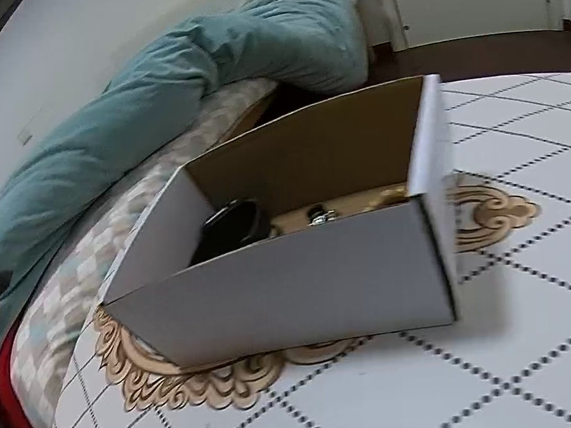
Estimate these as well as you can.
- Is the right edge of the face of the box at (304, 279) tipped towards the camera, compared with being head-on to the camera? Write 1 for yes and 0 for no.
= 1
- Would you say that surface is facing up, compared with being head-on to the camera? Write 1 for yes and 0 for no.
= 0
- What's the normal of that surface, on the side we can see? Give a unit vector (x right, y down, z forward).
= (-0.23, 0.64, -0.73)
